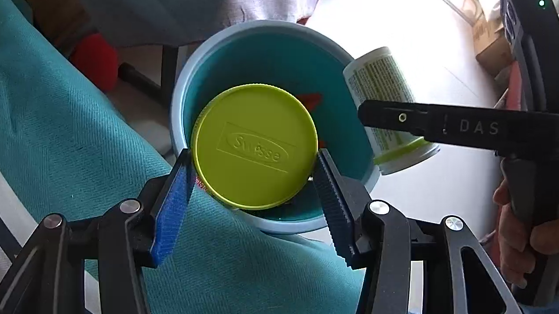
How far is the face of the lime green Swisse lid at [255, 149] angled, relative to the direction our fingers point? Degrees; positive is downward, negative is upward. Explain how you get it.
Normal (right, down, forward): (0.29, 0.06, -0.96)
Fingers: (-0.10, -0.50, 0.86)
Result: -26
